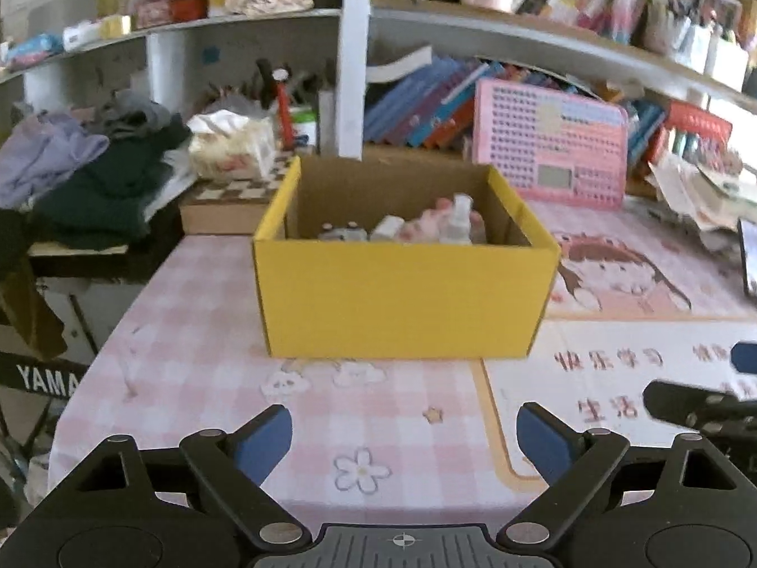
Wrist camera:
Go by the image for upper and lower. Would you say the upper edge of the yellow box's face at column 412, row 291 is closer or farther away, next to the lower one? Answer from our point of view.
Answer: closer
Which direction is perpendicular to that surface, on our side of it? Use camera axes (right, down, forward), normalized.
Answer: x=0.03, y=0.57, z=-0.82
